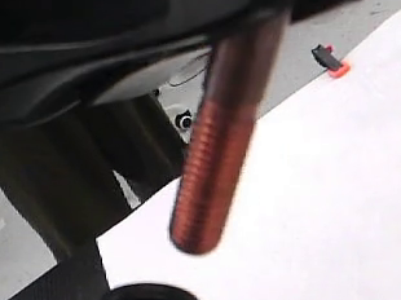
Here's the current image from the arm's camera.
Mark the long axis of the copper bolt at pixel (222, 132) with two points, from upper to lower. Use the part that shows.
(255, 5) and (190, 253)

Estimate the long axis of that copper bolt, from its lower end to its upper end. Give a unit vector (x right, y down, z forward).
[0.18, -0.79, -0.59]

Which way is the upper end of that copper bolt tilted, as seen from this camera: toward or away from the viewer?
toward

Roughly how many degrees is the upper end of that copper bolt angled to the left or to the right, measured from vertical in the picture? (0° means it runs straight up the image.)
15° right

